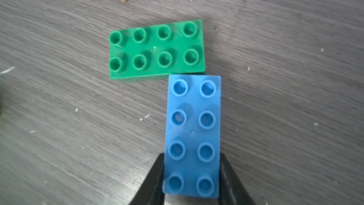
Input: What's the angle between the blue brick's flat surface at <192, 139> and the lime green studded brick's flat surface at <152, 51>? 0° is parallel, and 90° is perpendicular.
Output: 3°
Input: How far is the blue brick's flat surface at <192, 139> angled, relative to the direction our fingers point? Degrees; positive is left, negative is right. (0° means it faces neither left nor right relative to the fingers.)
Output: 5
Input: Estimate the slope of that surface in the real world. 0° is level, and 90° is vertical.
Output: 4°
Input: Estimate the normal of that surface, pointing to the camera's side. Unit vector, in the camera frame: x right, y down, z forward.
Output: [-0.15, 0.03, -0.99]
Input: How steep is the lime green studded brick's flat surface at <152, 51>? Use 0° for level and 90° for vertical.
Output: 1°
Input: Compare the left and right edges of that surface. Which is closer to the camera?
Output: the right edge
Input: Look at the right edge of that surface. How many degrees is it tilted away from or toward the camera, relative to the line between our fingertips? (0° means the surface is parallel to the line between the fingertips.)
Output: 7° toward the camera
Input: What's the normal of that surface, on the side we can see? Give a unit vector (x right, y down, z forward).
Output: [-0.20, 0.01, -0.98]
